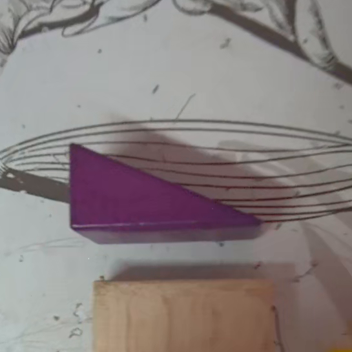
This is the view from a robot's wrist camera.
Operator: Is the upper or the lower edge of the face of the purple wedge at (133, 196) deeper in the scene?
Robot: upper
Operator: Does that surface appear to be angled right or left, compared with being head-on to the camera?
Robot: left
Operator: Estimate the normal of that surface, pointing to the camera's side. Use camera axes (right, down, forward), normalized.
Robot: (-0.09, -0.29, -0.95)
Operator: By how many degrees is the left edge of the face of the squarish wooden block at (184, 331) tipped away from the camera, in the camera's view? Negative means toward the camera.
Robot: 3
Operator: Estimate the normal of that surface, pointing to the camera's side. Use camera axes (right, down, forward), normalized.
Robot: (-0.07, -0.33, -0.94)
